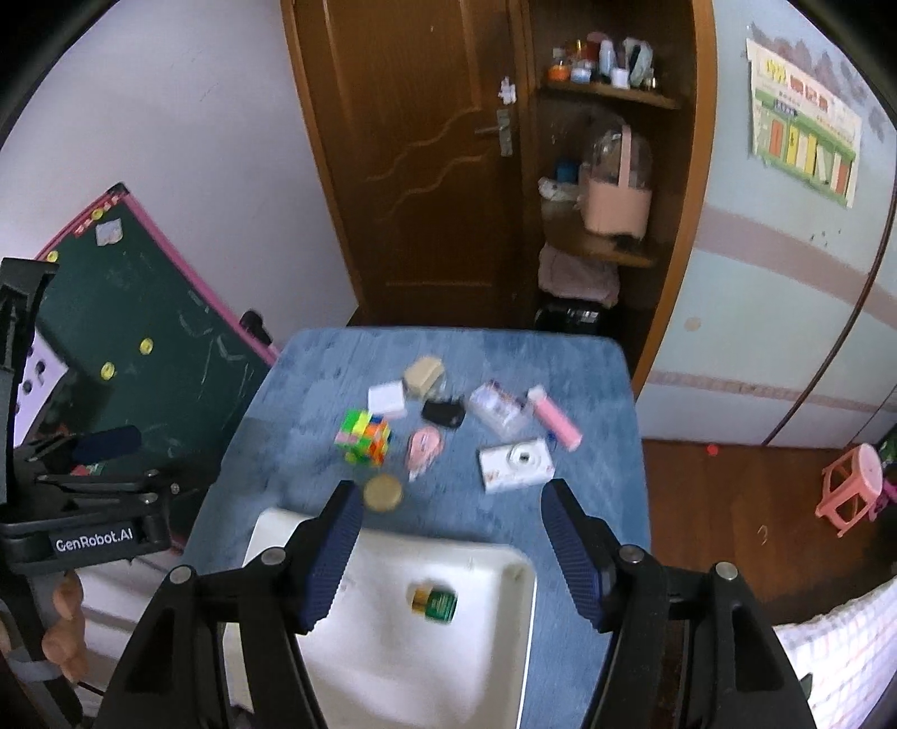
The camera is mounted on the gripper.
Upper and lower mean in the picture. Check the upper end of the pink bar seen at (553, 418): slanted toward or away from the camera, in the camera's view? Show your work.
Ends: upper (529, 389); lower (577, 448)
Axis, lower to upper (right, down, forward): (-0.48, -0.65, 0.59)
Result: Away from the camera
